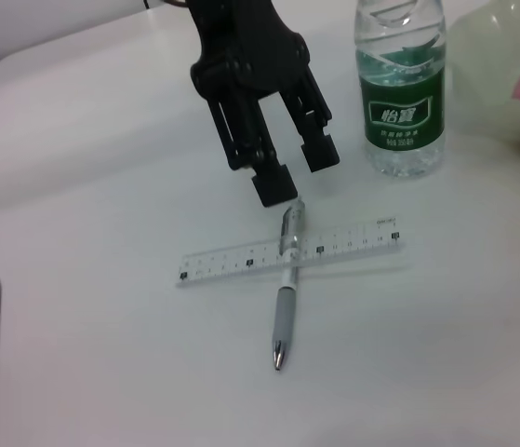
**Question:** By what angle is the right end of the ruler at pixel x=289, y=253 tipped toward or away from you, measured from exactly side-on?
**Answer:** 14° toward me

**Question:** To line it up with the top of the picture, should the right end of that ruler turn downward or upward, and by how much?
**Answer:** turn it 10° downward

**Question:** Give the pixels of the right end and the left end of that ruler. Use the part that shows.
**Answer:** x=399, y=234 and x=177, y=271

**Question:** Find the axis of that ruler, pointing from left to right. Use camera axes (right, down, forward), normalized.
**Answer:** [0.95, -0.17, -0.27]

